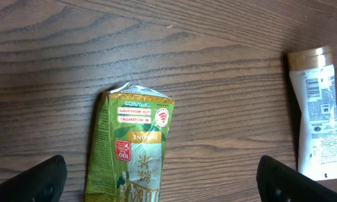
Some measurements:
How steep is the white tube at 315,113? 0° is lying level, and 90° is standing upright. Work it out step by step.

Ends: lower 318,181; upper 312,48
Axis, upper to lower (right, down, forward): x=0.22, y=0.94, z=0.24
Up: x=0.47, y=0.04, z=-0.88
Result: 4 degrees

